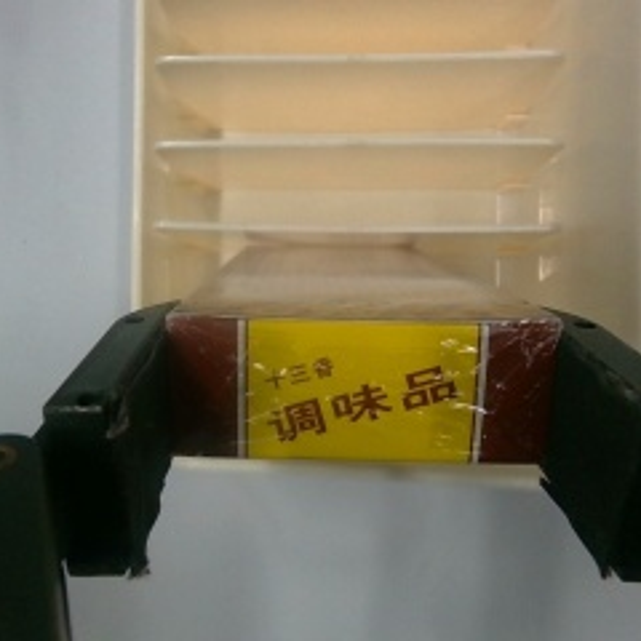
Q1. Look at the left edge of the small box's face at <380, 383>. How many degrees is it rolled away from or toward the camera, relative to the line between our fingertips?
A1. away by 1 deg

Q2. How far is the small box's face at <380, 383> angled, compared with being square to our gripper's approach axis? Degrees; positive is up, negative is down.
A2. 4

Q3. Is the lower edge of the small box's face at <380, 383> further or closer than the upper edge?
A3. further

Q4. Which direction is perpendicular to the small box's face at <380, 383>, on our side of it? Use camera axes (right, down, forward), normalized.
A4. (0.04, 0.24, -0.97)

